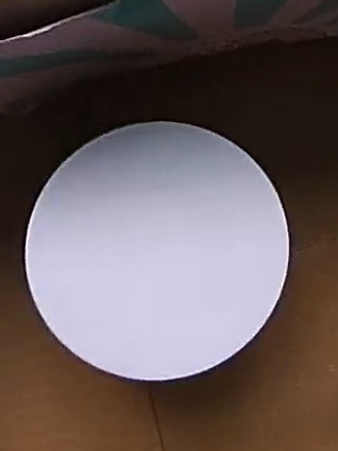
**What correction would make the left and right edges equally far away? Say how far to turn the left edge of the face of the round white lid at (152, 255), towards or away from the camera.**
Turn it 5° away from the camera

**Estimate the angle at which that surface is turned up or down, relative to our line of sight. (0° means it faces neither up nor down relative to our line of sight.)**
9° down

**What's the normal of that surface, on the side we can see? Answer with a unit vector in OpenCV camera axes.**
[0.11, 0.11, -0.99]

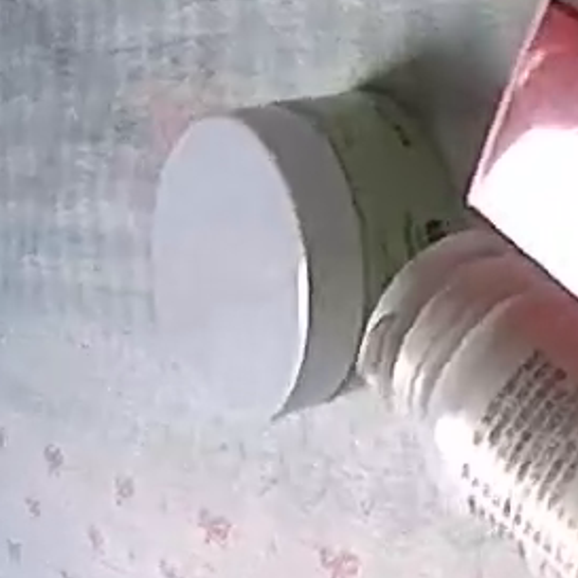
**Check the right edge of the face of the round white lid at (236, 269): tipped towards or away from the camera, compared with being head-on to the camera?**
Towards

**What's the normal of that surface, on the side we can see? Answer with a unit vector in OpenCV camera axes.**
[-0.81, 0.19, -0.56]

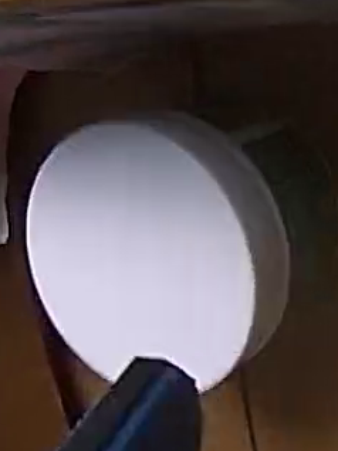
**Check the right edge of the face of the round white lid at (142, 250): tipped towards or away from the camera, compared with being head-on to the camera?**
Towards

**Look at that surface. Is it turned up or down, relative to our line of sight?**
Down

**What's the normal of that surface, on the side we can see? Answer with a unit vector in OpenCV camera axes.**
[-0.56, 0.24, -0.79]

